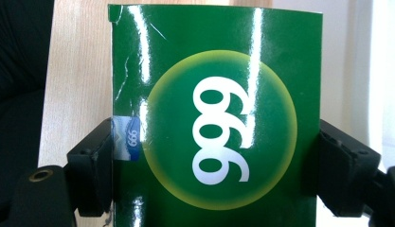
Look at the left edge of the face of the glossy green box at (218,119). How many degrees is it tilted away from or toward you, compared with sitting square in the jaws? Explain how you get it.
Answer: Normal (right, down, forward): x=0.06, y=0.08, z=-1.00
Line between the fingertips: x=1.00, y=0.01, z=0.02
Result: toward by 2 degrees
